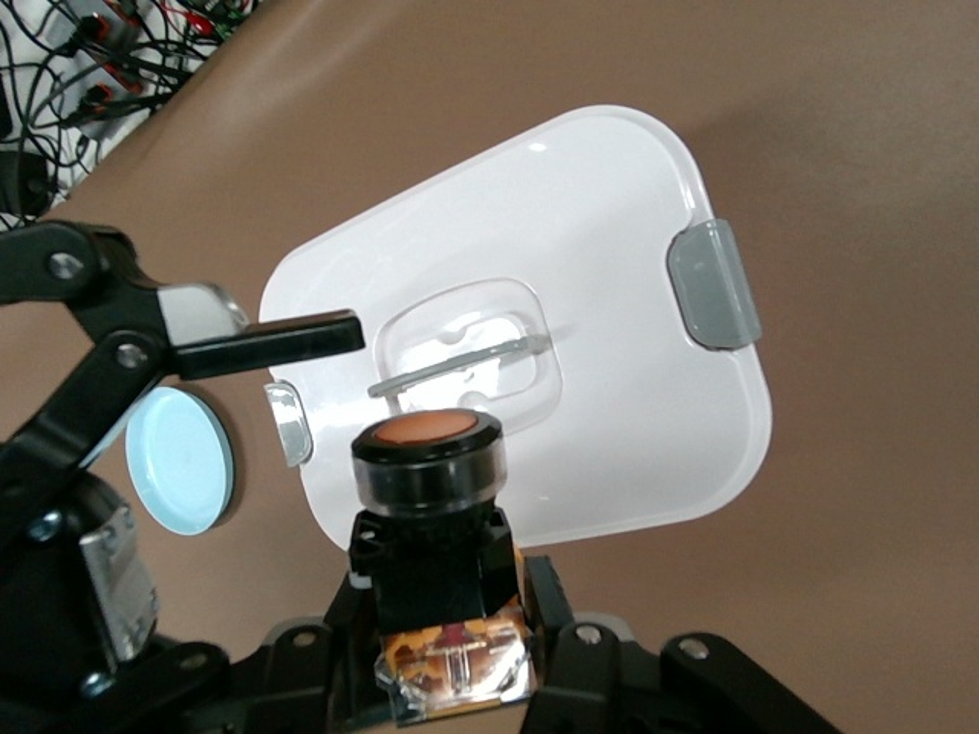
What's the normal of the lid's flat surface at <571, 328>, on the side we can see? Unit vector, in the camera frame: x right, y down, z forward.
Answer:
x=-0.43, y=0.13, z=-0.89
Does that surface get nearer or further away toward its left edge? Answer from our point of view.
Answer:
further away
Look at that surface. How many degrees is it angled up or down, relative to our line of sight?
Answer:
4 degrees down
